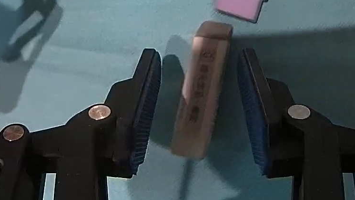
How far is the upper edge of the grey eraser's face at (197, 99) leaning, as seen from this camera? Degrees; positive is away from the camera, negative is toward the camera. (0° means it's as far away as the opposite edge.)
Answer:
2
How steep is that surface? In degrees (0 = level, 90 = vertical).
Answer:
5°.
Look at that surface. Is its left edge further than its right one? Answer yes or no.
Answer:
Yes.
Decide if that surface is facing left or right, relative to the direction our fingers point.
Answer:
Left.
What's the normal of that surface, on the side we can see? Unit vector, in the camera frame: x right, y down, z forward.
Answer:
(-0.23, -0.03, -0.97)
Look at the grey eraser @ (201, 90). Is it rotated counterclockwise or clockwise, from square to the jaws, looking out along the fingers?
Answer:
Clockwise.
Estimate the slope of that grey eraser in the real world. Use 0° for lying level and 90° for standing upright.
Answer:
3°.
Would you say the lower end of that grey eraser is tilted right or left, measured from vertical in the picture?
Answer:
Left.
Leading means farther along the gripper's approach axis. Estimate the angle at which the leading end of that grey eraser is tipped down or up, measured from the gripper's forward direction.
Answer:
52° up.
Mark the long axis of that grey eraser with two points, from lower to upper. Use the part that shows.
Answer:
(189, 158) and (213, 20)
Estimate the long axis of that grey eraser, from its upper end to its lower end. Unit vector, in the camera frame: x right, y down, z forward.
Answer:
(-0.18, 0.98, 0.01)
